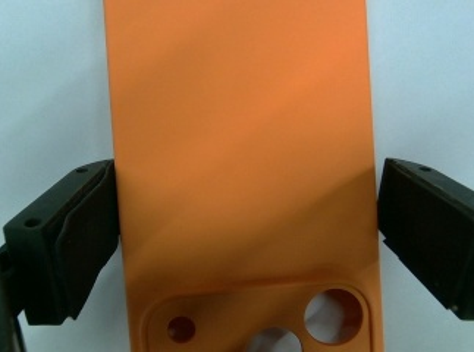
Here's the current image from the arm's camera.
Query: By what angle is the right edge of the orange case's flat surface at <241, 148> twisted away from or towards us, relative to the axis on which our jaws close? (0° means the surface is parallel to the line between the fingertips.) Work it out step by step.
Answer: Normal (right, down, forward): x=0.05, y=0.06, z=-1.00
Line between the fingertips: x=1.00, y=0.00, z=0.03
Result: 2° away from us
